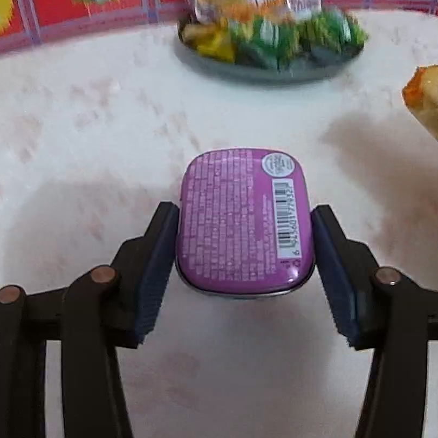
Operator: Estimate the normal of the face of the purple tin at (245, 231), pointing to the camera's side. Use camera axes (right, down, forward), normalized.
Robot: [-0.06, -0.42, -0.91]
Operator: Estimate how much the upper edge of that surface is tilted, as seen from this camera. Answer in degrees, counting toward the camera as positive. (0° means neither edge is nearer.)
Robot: -23
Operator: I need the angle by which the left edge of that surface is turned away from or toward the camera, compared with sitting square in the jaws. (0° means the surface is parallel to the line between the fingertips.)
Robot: 1 deg away from the camera
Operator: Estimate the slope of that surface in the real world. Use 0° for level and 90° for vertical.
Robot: 8 deg
